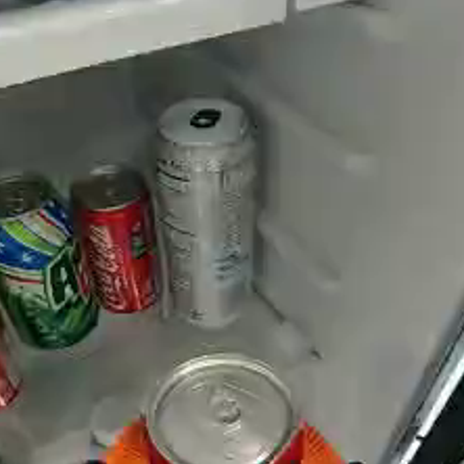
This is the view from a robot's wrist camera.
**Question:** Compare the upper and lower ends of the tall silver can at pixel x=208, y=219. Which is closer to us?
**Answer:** The upper end

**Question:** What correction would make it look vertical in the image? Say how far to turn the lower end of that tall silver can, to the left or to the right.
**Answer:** 0°

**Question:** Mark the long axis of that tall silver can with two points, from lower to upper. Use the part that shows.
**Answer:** x=208, y=327 and x=208, y=99

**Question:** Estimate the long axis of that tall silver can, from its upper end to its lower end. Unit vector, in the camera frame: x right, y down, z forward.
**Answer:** (-0.03, 0.85, 0.53)

